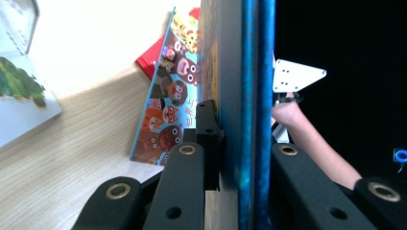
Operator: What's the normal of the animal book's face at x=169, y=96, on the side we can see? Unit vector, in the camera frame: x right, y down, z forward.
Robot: [0.68, 0.01, -0.74]
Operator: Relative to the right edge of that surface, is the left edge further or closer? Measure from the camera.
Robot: closer
